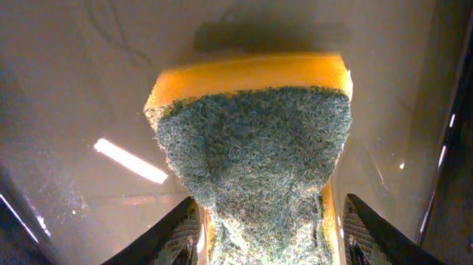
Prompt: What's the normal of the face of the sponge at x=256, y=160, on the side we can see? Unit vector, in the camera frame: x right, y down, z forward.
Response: (-0.08, 0.53, -0.84)

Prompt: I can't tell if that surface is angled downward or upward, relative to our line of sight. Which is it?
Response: downward

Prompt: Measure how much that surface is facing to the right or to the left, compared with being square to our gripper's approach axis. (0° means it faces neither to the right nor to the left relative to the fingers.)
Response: to the right by 2°

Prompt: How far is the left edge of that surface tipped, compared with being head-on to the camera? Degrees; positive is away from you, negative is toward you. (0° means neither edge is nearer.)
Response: 1

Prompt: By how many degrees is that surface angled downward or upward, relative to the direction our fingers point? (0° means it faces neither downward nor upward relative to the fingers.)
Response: downward by 2°

